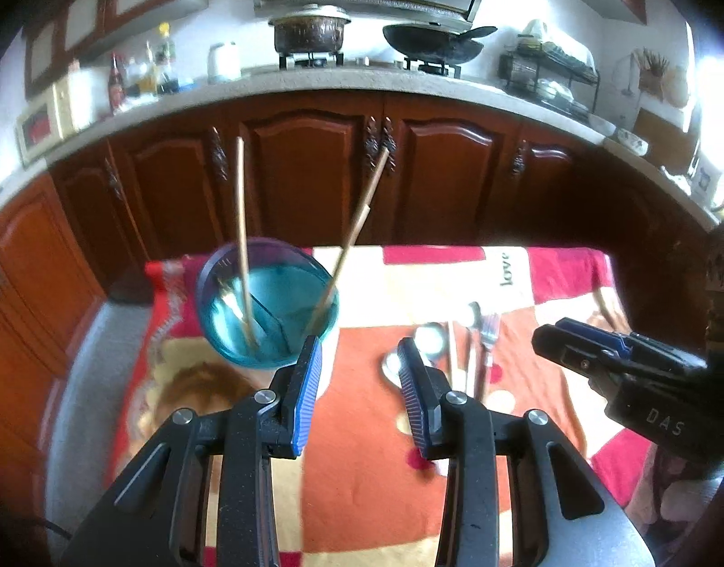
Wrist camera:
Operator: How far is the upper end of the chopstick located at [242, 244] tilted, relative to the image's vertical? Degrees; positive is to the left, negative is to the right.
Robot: 3
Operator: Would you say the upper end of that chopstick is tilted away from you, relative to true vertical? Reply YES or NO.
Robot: YES
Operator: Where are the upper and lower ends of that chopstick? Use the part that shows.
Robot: [242, 137] and [253, 350]
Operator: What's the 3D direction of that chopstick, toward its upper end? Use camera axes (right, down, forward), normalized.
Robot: (-0.01, -0.98, -0.21)
